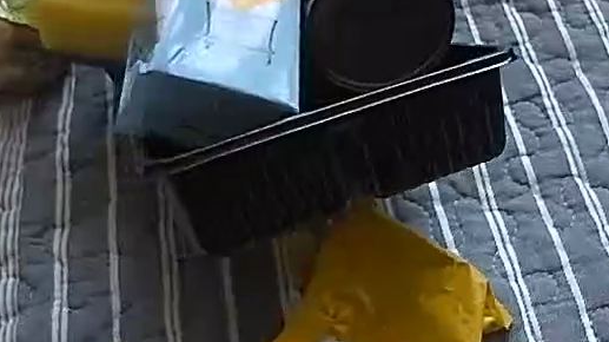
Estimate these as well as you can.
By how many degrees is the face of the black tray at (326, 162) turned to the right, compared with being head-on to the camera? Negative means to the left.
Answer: 21
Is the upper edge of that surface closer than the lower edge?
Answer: Yes
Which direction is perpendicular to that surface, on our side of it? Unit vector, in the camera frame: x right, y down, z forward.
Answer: [0.30, 0.40, -0.86]
